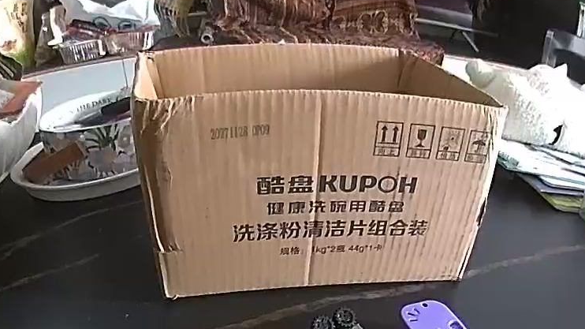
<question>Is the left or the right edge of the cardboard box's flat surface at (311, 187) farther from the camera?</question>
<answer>the right edge</answer>
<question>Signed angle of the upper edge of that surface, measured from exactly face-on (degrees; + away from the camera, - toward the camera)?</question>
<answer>-30</answer>
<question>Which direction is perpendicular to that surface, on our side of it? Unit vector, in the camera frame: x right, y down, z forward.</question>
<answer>[0.19, 0.44, -0.88]</answer>
